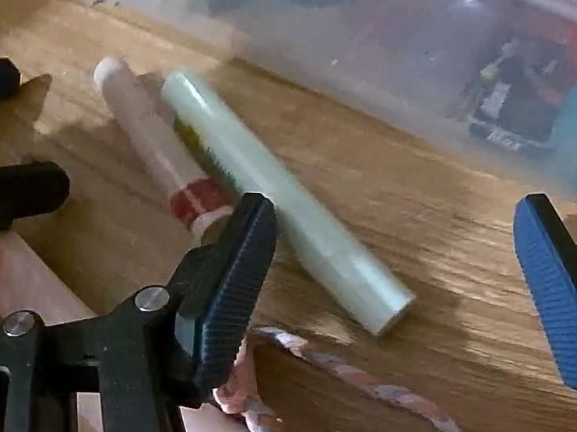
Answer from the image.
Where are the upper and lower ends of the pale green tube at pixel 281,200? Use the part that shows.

175,72 and 396,319

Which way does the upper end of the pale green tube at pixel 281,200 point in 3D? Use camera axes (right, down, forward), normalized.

[-0.60, -0.68, 0.42]

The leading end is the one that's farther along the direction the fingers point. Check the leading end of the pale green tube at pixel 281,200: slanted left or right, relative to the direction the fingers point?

left

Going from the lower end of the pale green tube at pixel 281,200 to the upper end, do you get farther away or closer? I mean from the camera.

farther away

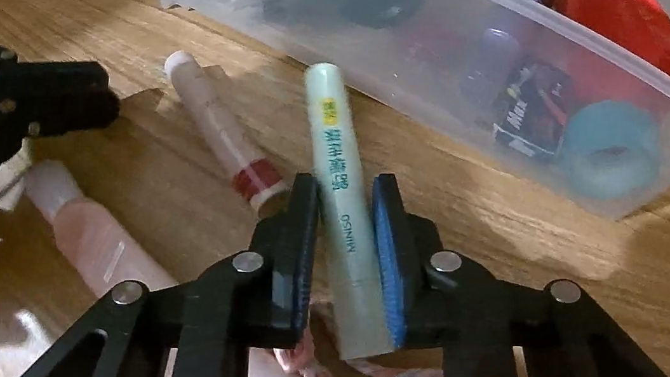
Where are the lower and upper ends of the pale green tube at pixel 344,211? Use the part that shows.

366,356 and 324,63

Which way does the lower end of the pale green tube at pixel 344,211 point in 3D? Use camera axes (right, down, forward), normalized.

[0.11, 0.88, -0.46]

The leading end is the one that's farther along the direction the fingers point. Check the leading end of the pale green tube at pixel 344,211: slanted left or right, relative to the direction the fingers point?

left

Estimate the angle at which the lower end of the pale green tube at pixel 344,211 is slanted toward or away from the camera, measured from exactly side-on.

28° toward

